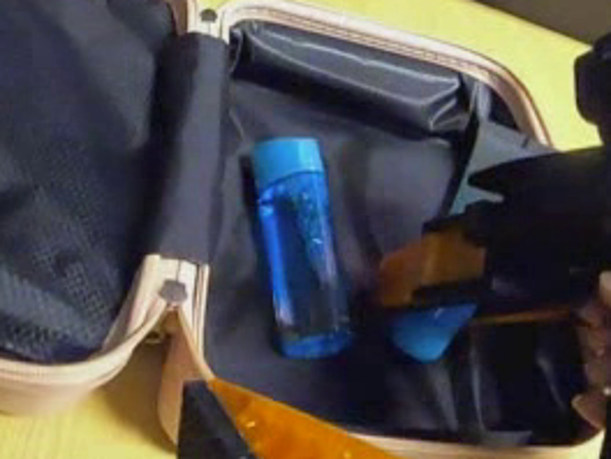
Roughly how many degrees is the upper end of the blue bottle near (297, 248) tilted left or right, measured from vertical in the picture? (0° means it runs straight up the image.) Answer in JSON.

{"direction": "left", "degrees": 8}

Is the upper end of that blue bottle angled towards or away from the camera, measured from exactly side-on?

Away

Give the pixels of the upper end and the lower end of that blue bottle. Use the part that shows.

(280, 137) and (310, 360)

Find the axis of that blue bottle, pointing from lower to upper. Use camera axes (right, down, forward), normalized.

x=-0.13, y=-0.86, z=0.50

